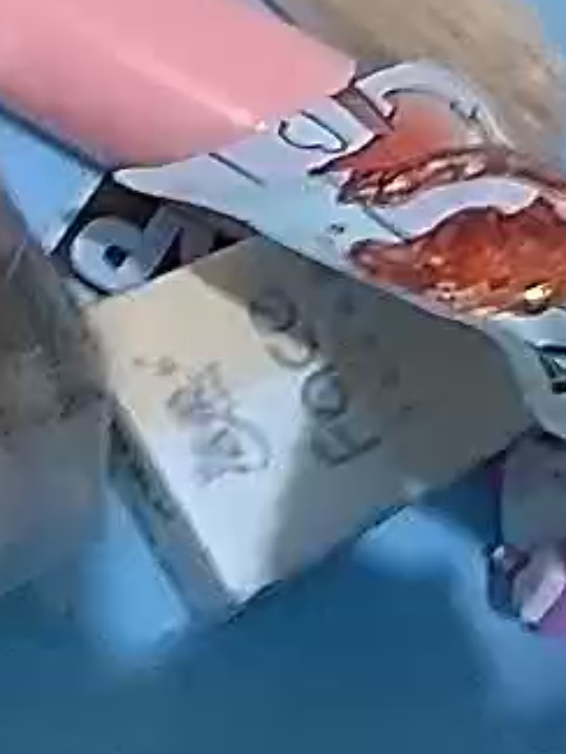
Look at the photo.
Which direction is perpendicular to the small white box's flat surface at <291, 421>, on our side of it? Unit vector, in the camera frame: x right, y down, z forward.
[0.31, -0.29, -0.91]
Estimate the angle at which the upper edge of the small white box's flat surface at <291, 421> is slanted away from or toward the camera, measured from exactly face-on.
Away by 16 deg.
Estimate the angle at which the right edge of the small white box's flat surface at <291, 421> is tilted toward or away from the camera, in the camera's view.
Away by 19 deg.
